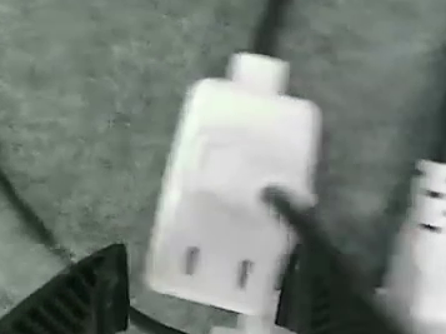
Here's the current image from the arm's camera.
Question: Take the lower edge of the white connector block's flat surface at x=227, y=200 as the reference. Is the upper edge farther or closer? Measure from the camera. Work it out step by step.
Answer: Normal (right, down, forward): (0.05, 0.09, -1.00)
Result: Closer.

